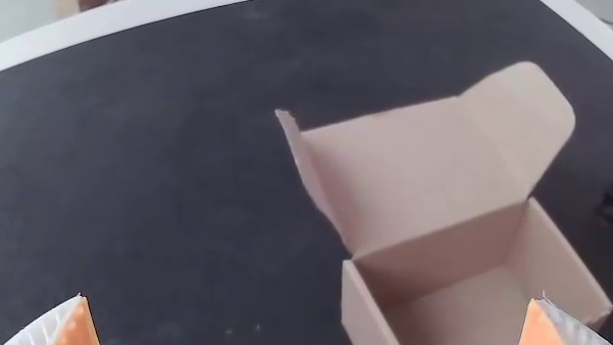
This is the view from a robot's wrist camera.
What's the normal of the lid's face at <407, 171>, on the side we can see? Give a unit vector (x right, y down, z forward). [0.01, -0.63, -0.78]
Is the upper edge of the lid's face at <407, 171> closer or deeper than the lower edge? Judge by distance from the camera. Deeper
